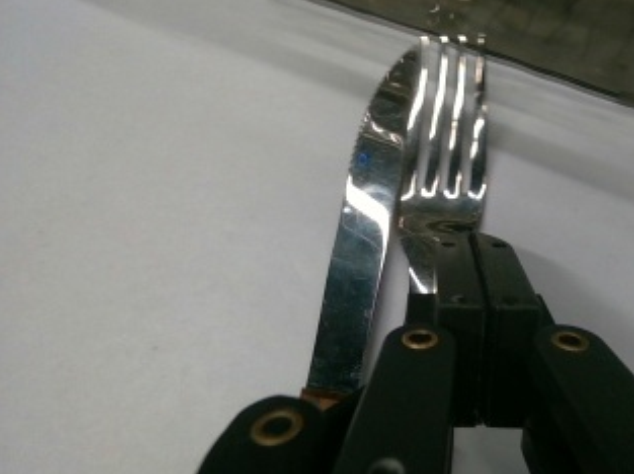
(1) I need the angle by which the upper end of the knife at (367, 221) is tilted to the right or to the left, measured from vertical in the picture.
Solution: 13° right
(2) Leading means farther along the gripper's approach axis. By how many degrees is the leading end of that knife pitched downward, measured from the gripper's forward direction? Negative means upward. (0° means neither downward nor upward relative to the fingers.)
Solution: -53
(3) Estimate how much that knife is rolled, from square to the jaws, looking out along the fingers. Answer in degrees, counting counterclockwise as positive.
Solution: -11
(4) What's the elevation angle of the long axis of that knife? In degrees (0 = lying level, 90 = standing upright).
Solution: 2°
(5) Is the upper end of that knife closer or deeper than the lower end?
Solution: Deeper
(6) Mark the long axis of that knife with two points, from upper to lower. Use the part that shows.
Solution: (409, 34) and (326, 406)
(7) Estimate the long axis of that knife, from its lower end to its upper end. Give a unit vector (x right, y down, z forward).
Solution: x=0.24, y=-0.93, z=0.28
